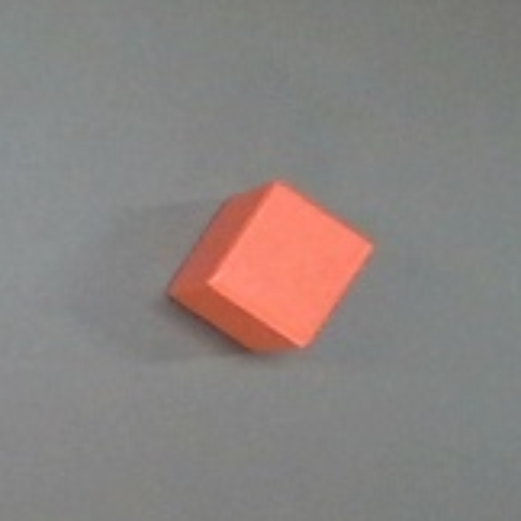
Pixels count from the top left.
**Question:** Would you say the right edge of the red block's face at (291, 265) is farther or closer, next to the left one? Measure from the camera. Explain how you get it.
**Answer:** Normal (right, down, forward): (0.40, -0.05, -0.91)
Result: farther

